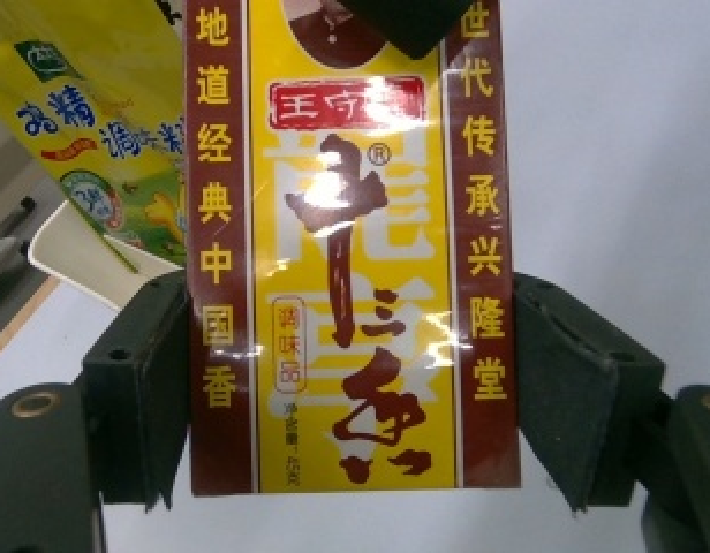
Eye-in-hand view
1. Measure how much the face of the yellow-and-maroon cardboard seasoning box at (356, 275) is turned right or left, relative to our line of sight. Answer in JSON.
{"direction": "right", "degrees": 7}
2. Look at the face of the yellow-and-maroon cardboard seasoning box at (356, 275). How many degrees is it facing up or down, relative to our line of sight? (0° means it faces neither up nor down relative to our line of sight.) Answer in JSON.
{"direction": "up", "degrees": 2}
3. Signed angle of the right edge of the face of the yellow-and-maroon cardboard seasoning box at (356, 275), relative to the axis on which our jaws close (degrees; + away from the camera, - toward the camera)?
0
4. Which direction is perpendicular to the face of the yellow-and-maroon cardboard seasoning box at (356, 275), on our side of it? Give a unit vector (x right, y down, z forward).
[0.12, -0.03, -0.99]
